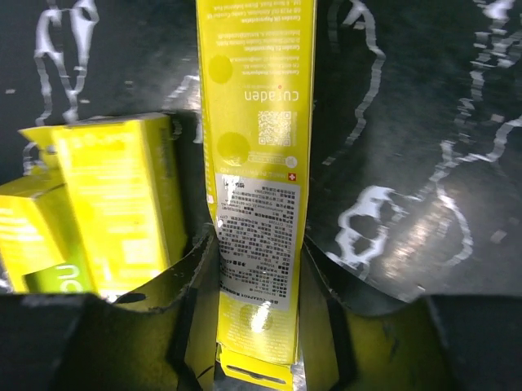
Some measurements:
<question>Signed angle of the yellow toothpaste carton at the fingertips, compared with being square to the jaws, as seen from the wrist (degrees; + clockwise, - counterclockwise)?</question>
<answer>1</answer>
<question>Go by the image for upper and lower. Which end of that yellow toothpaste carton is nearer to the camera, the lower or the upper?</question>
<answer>The upper end</answer>
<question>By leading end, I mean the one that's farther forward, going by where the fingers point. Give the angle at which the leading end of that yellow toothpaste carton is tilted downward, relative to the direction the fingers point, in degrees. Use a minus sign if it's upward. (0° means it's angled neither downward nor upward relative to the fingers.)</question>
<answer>-57</answer>
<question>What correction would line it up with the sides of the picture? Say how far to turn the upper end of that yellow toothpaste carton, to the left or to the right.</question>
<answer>0 deg</answer>
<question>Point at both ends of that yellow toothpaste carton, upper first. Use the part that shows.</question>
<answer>(258, 0) and (259, 389)</answer>
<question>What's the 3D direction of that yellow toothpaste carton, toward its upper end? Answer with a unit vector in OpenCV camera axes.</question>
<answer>(0.00, -0.96, -0.29)</answer>
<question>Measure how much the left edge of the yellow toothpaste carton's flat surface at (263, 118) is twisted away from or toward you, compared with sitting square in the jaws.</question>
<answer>15 deg away from me</answer>
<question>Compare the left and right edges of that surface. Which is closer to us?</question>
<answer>The right edge</answer>
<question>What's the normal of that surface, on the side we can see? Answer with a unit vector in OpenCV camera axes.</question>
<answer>(-0.27, 0.31, -0.91)</answer>
